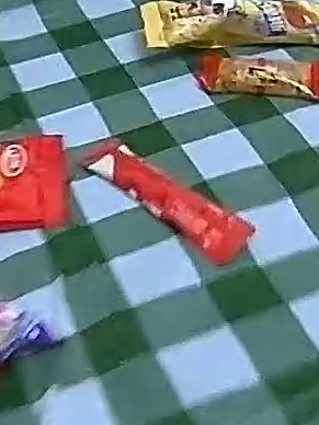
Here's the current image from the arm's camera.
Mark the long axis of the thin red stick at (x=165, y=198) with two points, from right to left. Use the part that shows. (x=245, y=253) and (x=85, y=143)
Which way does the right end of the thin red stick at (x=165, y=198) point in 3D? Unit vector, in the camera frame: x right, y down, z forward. (0.67, 0.47, -0.57)
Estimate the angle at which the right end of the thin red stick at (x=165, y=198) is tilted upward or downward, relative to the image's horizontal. down by 35°
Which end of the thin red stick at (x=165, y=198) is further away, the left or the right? left
